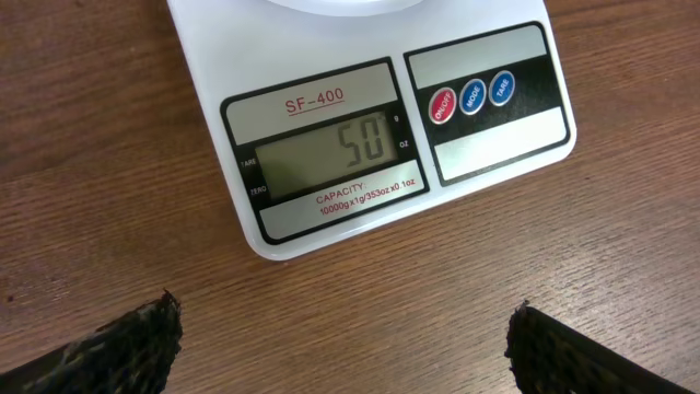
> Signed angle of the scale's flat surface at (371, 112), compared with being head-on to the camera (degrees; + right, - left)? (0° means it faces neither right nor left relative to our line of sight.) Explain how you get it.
Normal (right, down, forward): [0.21, 0.01, -0.98]
Result: 16
